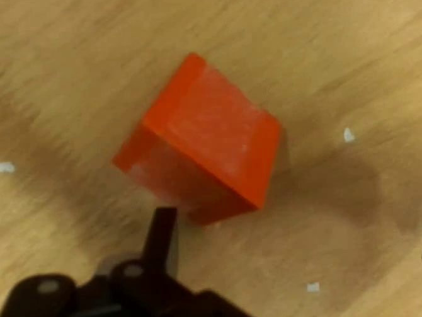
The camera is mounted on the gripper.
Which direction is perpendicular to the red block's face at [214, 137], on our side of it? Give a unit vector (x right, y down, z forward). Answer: [0.51, -0.52, -0.68]
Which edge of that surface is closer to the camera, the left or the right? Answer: Left.
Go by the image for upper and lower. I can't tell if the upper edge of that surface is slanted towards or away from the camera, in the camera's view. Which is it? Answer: Away.
